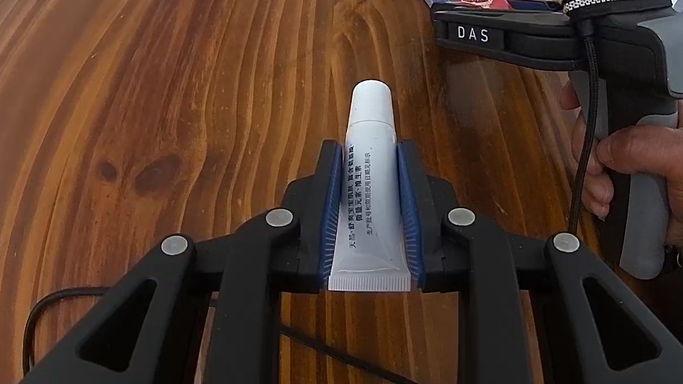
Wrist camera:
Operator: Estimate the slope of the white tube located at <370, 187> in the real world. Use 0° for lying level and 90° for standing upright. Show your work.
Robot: Ends: lower <369, 292>; upper <370, 80>
Axis, upper to lower (right, down, forward): x=-0.06, y=0.83, z=-0.56
Up: x=0.10, y=-0.35, z=-0.93
Result: 13°
